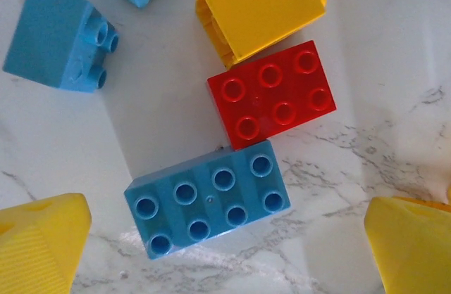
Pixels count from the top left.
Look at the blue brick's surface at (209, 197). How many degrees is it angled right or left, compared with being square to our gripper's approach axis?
11° right
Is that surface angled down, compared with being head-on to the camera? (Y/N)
Y
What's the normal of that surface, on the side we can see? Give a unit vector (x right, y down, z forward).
(0.15, 0.12, -0.98)
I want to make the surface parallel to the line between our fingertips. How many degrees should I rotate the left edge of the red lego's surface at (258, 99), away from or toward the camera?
Turn it 8° away from the camera
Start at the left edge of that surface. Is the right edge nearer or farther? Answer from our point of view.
Farther
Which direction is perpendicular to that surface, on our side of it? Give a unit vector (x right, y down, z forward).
(0.13, 0.19, -0.97)
